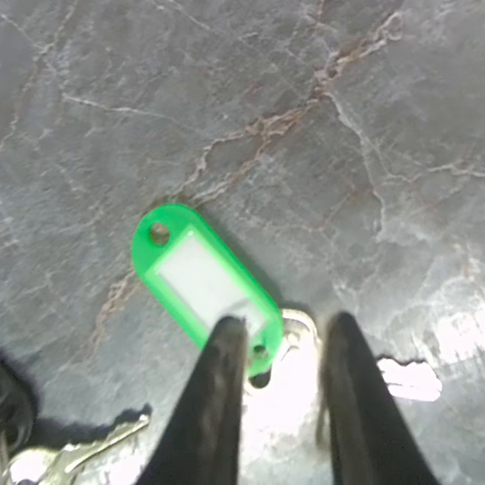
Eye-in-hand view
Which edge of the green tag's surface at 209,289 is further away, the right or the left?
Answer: Left
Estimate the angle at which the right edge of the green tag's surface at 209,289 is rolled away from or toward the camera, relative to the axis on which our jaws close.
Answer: Toward by 1°
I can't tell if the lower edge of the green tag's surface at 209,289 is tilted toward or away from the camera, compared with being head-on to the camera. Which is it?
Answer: Away
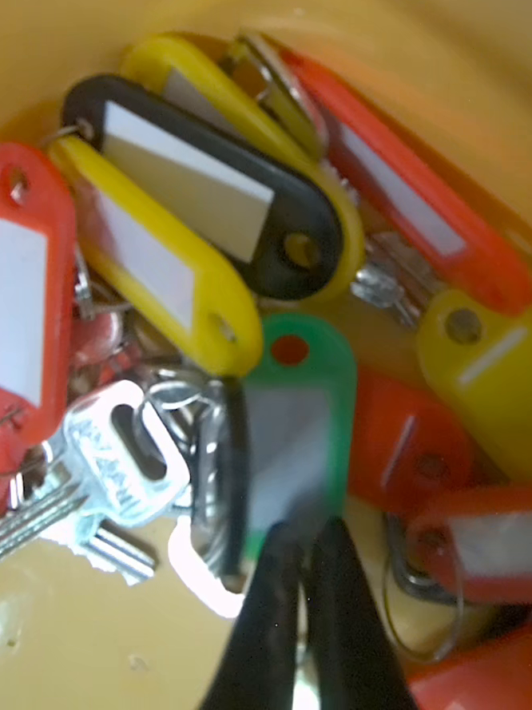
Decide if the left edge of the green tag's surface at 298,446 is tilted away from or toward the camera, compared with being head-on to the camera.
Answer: Toward
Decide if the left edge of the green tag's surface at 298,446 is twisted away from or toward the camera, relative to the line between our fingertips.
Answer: Toward
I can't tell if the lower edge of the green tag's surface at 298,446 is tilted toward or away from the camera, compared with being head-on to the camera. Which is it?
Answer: Away
